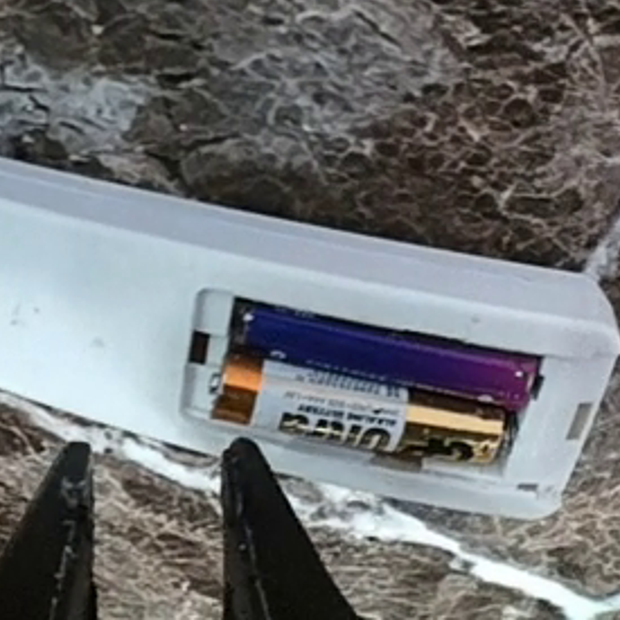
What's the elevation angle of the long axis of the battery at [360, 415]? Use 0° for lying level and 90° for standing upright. 6°
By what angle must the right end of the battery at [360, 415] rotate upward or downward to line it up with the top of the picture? Turn it 12° upward
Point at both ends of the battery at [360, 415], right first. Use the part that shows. [505, 441] and [216, 381]
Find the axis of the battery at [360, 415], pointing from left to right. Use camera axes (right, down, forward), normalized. (0.97, 0.23, 0.06)
